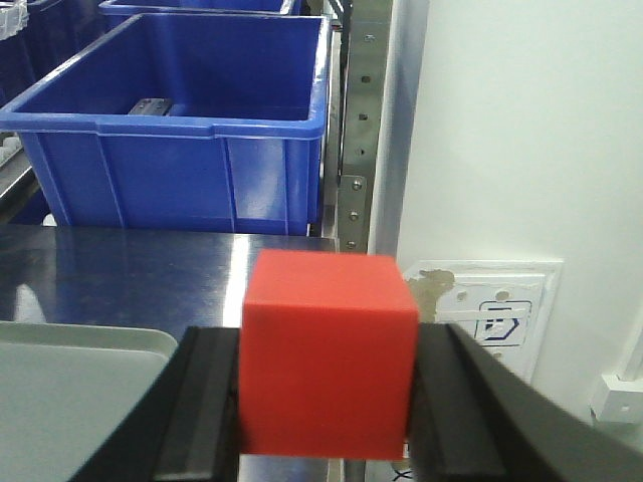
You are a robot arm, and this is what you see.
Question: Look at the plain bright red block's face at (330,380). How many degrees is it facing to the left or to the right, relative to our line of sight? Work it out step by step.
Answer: Normal (right, down, forward): (0.00, 0.36, -0.93)
Result: right by 1 degree

